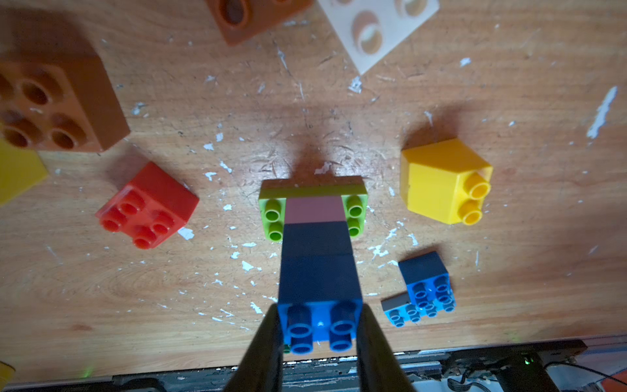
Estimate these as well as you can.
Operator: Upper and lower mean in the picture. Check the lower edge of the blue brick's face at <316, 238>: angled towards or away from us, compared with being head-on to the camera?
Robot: towards us
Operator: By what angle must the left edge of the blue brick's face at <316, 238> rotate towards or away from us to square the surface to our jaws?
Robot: 0°
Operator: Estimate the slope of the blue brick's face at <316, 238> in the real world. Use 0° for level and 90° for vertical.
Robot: 90°
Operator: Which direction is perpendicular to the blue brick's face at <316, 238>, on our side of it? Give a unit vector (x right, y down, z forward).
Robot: x=-0.02, y=-0.79, z=-0.61
